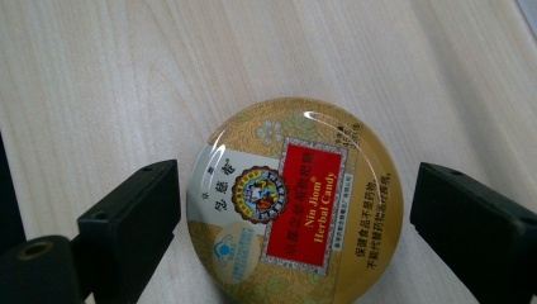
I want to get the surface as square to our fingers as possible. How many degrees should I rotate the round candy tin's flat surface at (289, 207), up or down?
turn it 26° down
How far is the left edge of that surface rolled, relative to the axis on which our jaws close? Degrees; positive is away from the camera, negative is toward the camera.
0
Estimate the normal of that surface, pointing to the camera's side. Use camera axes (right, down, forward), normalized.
[0.01, -0.13, -0.99]
